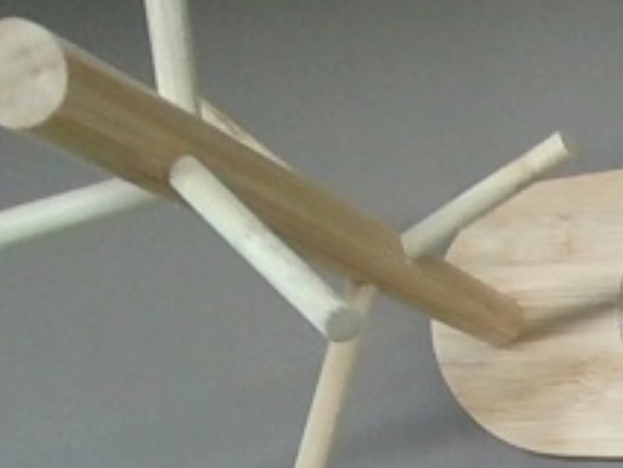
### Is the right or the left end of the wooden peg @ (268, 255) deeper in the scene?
left

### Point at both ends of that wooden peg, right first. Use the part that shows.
(352, 337) and (174, 164)

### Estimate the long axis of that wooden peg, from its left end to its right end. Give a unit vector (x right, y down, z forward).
[0.45, 0.43, -0.78]

